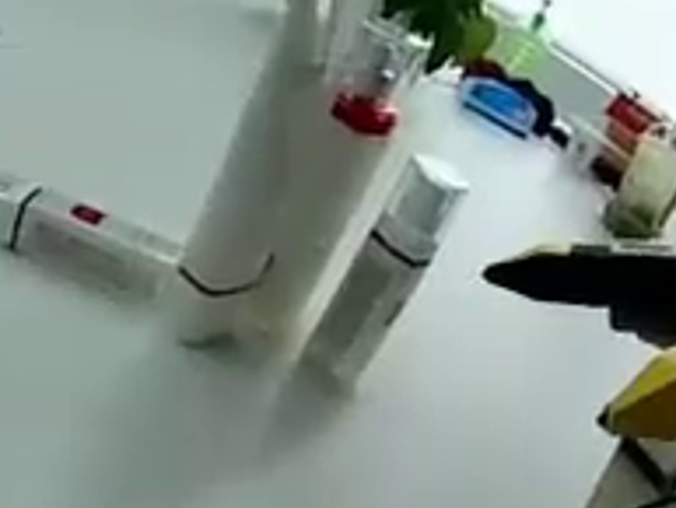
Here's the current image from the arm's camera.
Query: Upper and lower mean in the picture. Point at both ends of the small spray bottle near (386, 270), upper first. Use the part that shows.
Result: (443, 163) and (325, 374)
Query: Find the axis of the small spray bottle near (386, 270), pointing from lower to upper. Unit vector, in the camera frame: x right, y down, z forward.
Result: x=0.44, y=-0.82, z=-0.37
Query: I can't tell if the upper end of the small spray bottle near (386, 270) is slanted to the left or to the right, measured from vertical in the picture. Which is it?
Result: To the right.
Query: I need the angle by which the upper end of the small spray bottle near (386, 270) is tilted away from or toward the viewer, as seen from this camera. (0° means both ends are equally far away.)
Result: Toward the viewer by 21°.
